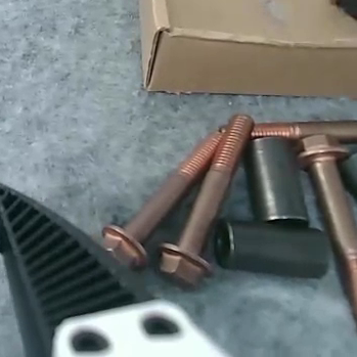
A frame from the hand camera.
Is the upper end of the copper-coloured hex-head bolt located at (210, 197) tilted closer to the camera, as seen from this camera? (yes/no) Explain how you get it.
Ends: upper (245, 115); lower (176, 280)
Axis, lower to upper (right, down, forward): [0.36, -0.78, 0.52]
Result: no
